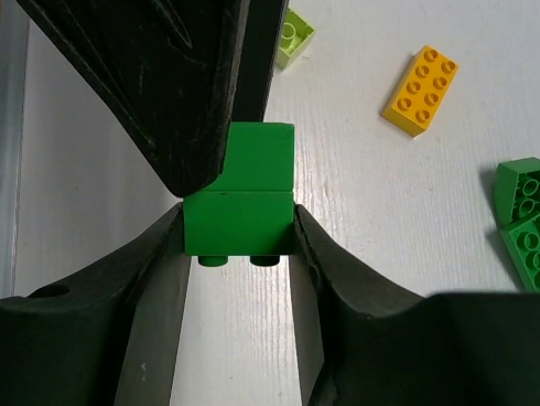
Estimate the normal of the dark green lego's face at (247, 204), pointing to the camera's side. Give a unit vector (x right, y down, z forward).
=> x=0.06, y=0.16, z=-0.99
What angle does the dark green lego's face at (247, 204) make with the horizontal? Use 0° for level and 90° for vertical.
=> 18 degrees
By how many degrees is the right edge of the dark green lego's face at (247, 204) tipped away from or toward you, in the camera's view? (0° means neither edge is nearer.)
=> 1 degree away
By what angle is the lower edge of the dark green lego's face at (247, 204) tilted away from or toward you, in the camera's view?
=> 9 degrees away
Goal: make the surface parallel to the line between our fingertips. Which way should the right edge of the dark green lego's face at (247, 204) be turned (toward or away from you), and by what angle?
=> Turn it 2 degrees toward me
